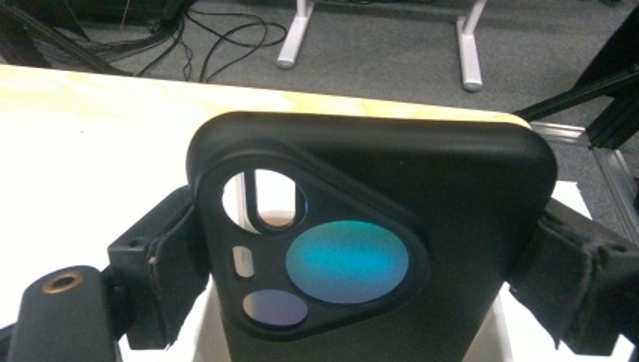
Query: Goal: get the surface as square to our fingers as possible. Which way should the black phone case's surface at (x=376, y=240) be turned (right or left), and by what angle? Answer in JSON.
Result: {"turn": "right", "degrees": 3}
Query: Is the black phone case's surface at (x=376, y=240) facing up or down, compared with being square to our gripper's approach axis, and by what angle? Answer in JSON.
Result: {"direction": "down", "degrees": 9}
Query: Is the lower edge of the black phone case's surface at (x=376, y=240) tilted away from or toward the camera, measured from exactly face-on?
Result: away
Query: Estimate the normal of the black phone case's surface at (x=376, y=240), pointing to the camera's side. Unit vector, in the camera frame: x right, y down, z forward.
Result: (-0.04, 0.46, -0.89)
